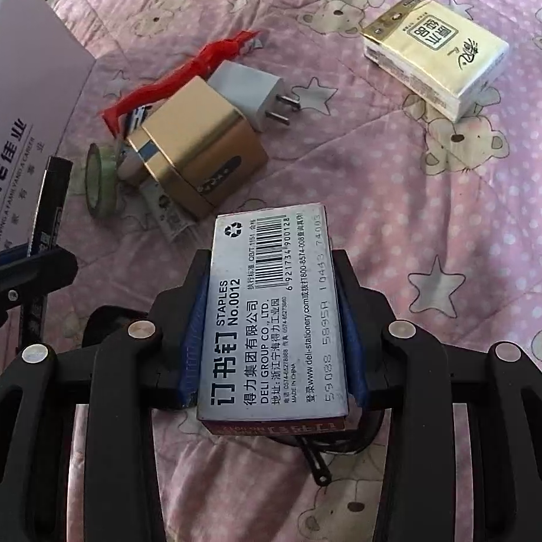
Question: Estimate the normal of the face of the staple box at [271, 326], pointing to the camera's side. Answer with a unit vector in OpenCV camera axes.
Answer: x=-0.20, y=-0.51, z=-0.84

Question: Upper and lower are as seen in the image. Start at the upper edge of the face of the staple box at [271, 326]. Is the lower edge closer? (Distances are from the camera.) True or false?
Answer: true

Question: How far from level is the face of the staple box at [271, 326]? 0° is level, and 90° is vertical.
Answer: 19 deg

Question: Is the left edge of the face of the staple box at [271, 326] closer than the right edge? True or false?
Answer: false

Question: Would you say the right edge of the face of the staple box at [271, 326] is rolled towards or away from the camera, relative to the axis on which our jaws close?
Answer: towards the camera

